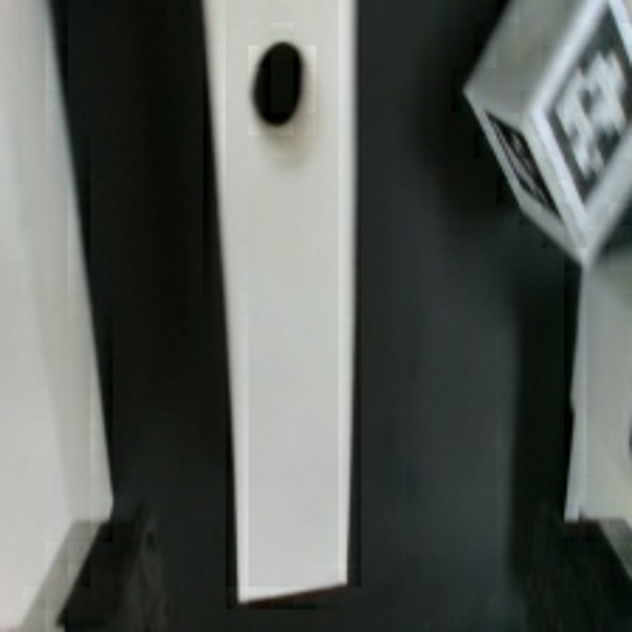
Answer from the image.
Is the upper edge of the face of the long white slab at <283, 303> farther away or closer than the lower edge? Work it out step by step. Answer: Normal (right, down, forward): x=0.15, y=0.37, z=-0.92
Result: closer
